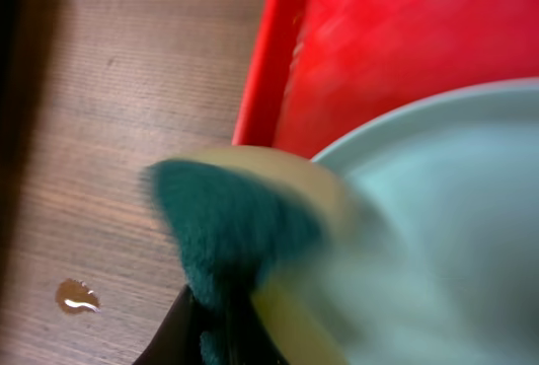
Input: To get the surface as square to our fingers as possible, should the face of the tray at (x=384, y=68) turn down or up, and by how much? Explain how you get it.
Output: Normal (right, down, forward): [-0.09, -0.02, -1.00]
Fingers: [-0.14, -0.44, 0.89]
Result: turn it down by 27 degrees
